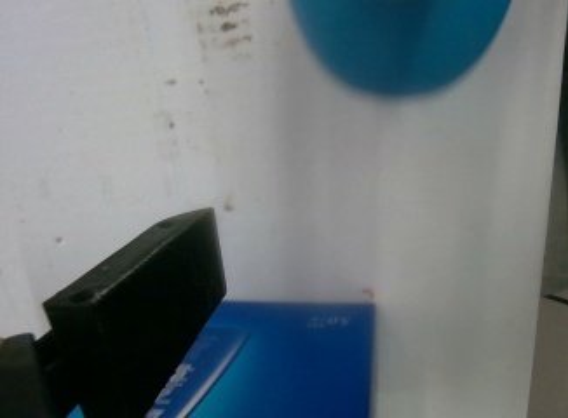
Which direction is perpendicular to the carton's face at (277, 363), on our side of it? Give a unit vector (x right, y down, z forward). [-0.06, -0.96, -0.26]
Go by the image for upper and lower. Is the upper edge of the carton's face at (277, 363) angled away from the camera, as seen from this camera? Yes
